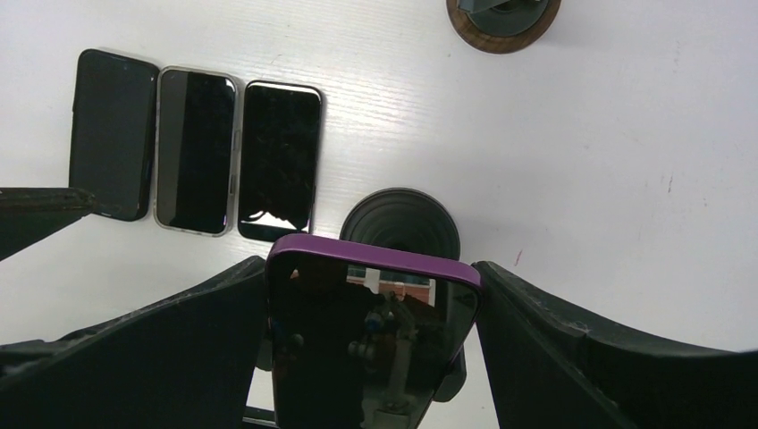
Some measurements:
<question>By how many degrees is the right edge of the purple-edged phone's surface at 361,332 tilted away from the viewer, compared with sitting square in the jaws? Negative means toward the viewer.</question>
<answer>-1</answer>
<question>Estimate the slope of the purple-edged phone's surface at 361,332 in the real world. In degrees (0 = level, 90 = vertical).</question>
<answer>16 degrees.</answer>
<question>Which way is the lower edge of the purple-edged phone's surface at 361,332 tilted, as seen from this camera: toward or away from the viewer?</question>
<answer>Away from the viewer.</answer>
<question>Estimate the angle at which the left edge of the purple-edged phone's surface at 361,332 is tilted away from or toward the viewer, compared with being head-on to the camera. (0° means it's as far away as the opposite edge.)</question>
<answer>Away from the viewer by 4 degrees.</answer>
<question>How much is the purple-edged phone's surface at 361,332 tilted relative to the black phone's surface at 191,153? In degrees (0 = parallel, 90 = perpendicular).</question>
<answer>15 degrees.</answer>
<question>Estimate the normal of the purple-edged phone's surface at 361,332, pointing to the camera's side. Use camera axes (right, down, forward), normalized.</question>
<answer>x=-0.01, y=0.45, z=-0.89</answer>
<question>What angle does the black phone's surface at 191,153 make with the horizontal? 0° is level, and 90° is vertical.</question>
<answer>1 degree.</answer>
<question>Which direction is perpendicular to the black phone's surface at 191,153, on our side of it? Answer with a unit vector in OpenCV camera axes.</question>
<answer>x=-0.06, y=0.21, z=-0.98</answer>
